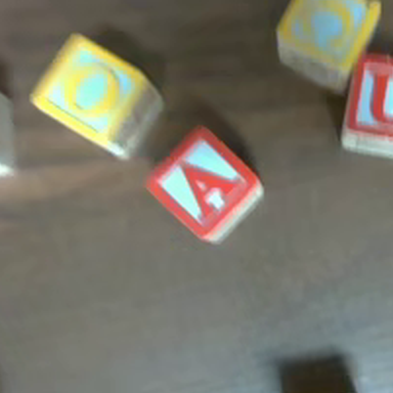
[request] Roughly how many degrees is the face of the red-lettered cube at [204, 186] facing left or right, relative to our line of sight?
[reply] left by 9 degrees
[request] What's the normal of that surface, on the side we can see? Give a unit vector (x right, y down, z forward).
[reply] [-0.17, -0.10, -0.98]
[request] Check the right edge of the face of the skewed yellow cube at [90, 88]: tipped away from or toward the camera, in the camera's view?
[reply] toward
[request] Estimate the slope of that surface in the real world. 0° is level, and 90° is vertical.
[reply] 0 degrees
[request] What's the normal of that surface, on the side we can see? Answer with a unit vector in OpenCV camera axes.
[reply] [-0.16, -0.11, -0.98]
